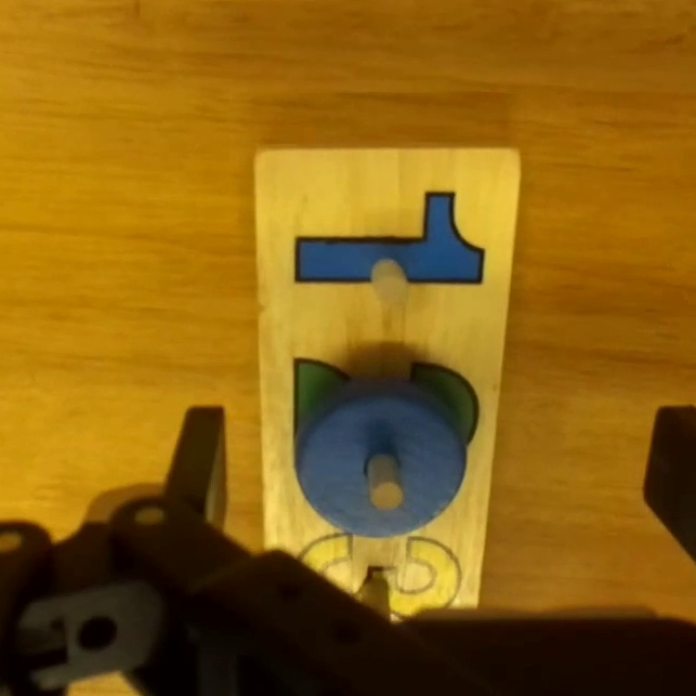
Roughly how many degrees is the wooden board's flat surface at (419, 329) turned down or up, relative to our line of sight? Down by 21 degrees
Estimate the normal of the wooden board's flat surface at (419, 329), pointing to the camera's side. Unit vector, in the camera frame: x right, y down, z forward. x=0.00, y=0.38, z=-0.93
